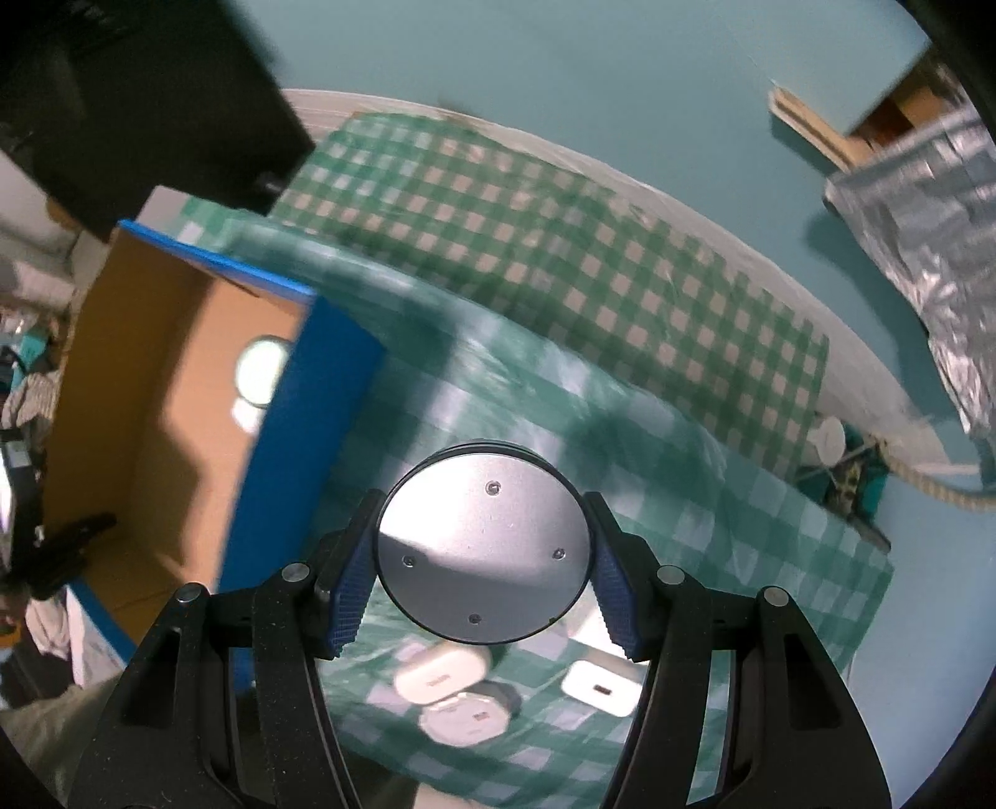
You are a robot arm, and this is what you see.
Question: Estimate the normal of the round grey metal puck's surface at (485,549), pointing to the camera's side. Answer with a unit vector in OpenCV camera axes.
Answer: (0.02, 0.00, -1.00)

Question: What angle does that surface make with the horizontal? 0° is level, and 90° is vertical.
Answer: 5 deg

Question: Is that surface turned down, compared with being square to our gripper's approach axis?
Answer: No

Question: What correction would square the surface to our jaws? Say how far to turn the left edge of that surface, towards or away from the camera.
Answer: Turn it 1 deg towards the camera

